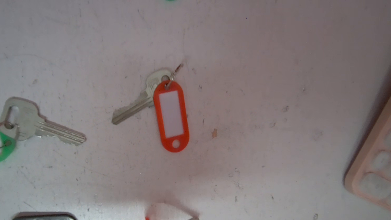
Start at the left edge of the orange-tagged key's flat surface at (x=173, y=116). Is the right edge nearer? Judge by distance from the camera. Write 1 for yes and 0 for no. 0
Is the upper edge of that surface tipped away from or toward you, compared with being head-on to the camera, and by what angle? away by 2 degrees
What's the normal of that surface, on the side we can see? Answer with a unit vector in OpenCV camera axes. x=0.35, y=-0.06, z=-0.94
